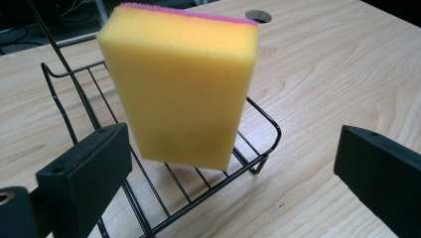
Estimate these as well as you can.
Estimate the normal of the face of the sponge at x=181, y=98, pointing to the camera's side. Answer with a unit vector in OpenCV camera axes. (-0.11, 0.76, -0.64)
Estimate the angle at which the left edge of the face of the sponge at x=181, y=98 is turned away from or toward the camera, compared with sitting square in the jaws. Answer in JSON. {"direction": "away", "degrees": 6}
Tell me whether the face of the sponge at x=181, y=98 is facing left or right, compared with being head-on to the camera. left
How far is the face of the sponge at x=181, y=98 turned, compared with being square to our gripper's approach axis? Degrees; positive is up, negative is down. -33
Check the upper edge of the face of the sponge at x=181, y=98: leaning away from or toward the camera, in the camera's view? toward
